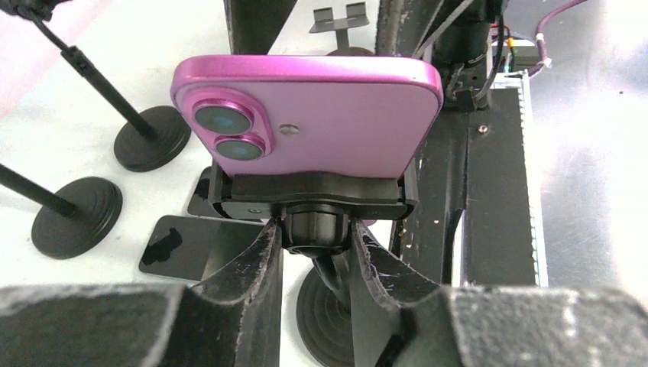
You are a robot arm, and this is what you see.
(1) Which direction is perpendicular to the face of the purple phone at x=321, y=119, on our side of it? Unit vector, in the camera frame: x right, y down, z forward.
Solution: [-0.04, 0.90, -0.44]
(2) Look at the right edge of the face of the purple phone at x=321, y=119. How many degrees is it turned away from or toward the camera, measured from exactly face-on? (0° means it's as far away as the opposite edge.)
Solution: toward by 4 degrees
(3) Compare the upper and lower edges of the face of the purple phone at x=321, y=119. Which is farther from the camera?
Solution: lower
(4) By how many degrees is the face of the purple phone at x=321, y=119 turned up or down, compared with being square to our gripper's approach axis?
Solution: down by 14 degrees
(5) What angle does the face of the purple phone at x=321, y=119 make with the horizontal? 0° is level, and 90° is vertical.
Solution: 85 degrees
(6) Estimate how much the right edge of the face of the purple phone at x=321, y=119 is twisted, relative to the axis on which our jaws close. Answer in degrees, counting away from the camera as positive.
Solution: -2
